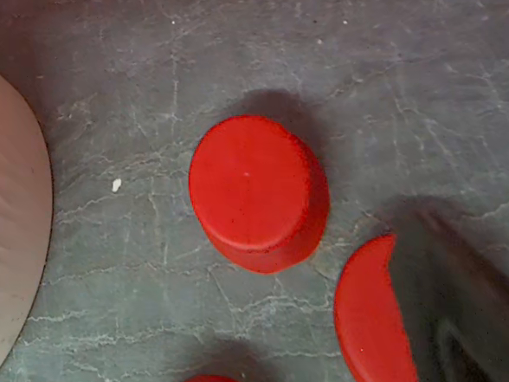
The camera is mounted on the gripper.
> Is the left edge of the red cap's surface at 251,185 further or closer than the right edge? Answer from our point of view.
Further
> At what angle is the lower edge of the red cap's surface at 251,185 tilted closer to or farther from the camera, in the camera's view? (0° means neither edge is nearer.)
12 degrees closer
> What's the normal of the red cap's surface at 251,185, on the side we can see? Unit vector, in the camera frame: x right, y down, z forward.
x=-0.21, y=-0.20, z=-0.96
